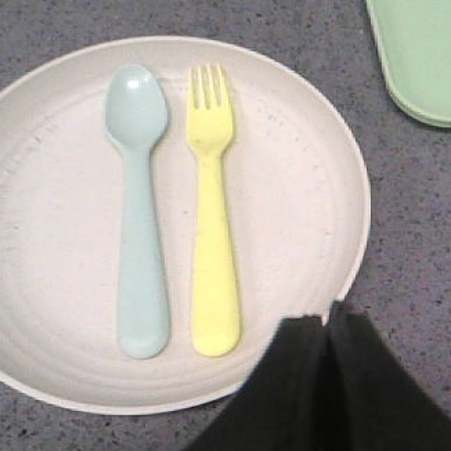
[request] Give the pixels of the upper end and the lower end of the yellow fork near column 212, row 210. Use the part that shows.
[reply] column 206, row 65 and column 218, row 355
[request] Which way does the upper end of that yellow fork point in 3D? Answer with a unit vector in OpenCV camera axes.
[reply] x=-0.05, y=-0.86, z=0.50
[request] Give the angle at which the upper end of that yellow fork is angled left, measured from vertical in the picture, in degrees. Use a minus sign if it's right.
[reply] 2
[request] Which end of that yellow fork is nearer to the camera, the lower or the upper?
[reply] The lower end.
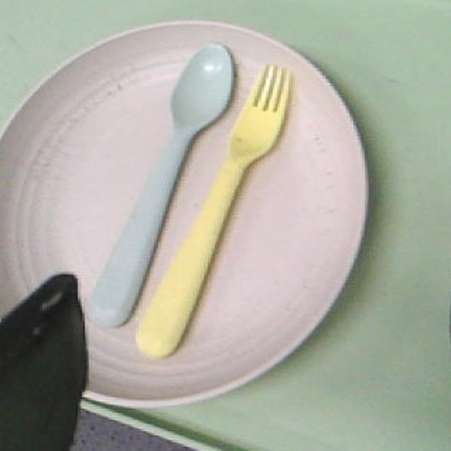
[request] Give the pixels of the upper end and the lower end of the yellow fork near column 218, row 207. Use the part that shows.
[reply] column 285, row 69 and column 147, row 355
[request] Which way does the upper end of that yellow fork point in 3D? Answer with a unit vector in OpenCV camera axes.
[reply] x=0.42, y=-0.88, z=0.22
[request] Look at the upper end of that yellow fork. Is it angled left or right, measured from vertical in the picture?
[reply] Right.
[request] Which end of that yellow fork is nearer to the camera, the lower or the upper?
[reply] The lower end.
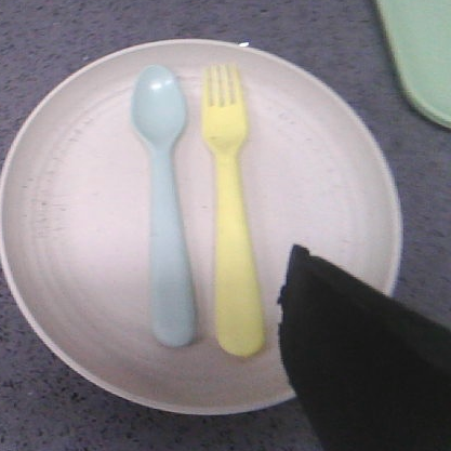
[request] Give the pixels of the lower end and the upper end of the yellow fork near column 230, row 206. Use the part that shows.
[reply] column 242, row 356 and column 219, row 64
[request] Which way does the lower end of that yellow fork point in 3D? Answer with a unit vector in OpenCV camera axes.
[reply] x=0.06, y=0.93, z=-0.35
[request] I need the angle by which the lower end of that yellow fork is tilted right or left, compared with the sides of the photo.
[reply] Right by 5°.
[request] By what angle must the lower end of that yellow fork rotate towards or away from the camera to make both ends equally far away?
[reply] Turn it away from the camera by 24°.
